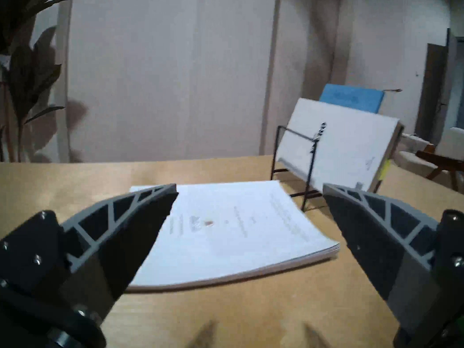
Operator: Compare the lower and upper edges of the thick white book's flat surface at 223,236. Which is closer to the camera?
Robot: the lower edge
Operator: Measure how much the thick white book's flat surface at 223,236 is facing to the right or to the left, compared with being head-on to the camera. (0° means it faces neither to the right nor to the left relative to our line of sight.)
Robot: to the right by 4°
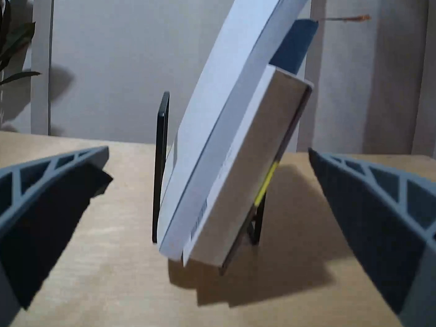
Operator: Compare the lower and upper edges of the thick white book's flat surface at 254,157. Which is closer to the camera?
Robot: the upper edge
